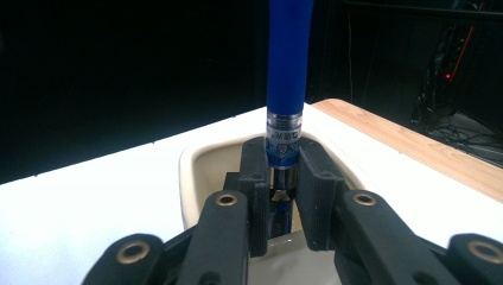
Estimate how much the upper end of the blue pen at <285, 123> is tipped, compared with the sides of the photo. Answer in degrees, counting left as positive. -3
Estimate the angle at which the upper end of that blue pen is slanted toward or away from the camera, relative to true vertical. Toward the camera by 3 deg
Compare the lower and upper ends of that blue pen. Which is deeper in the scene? The lower end
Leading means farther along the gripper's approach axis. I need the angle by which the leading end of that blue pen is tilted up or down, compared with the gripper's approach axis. Down by 75 deg
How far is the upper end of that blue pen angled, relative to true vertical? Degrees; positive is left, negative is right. 1
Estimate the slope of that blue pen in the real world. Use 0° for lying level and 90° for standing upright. 87 deg
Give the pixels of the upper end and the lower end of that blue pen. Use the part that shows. <290, 0> and <280, 237>
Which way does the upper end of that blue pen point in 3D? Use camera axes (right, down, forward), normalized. (-0.03, -0.84, -0.55)
